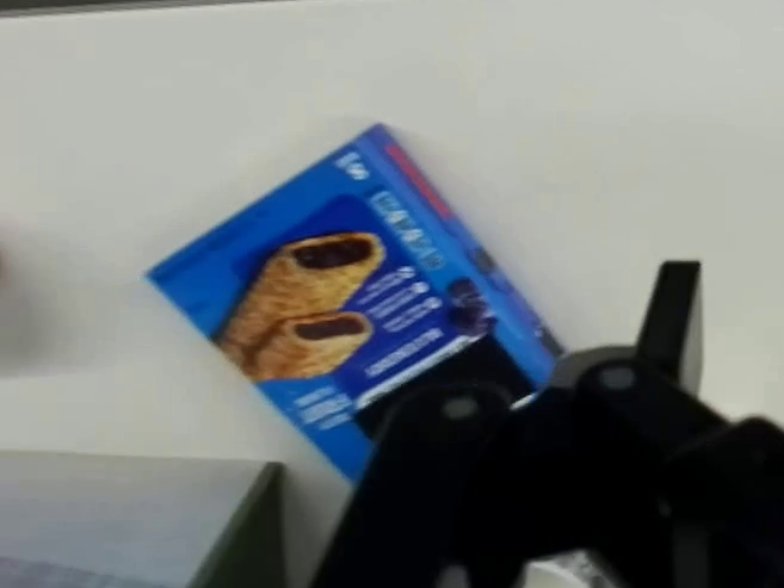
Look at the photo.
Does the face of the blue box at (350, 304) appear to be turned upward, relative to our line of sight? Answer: Nope.
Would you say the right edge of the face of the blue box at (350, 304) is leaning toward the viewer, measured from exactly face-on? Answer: Yep.
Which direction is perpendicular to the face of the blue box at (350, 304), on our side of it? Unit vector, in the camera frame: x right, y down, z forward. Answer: [-0.26, 0.40, -0.88]
